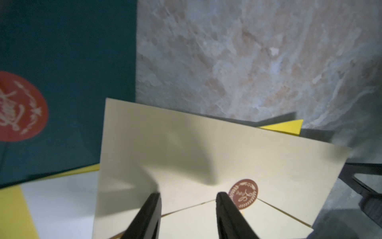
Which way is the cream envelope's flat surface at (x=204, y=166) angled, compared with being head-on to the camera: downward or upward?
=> downward
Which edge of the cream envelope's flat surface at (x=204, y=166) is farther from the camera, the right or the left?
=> the right edge
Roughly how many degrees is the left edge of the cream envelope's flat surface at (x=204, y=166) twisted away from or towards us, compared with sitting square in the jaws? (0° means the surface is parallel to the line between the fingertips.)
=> towards us by 15°
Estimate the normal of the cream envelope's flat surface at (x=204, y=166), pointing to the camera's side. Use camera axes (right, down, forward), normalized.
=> (0.28, 0.25, -0.93)
